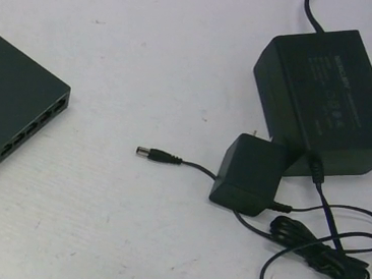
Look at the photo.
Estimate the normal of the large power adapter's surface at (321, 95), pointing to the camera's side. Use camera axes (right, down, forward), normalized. [0.27, -0.55, -0.79]
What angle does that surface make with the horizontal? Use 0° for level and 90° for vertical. 1 degree
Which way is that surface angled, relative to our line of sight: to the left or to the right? To the right
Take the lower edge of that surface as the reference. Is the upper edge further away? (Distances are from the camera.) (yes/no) Yes
